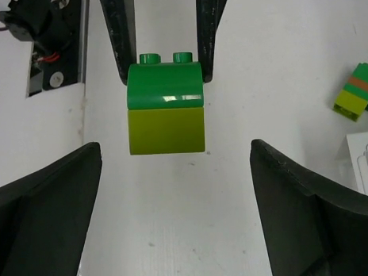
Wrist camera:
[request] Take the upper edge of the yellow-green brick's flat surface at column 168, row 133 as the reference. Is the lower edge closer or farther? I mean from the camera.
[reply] Farther.
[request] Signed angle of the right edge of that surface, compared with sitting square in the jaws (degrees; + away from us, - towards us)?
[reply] 2
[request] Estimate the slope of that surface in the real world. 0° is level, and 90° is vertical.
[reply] 32 degrees.
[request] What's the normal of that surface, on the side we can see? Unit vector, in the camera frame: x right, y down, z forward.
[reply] x=0.01, y=0.21, z=-0.98
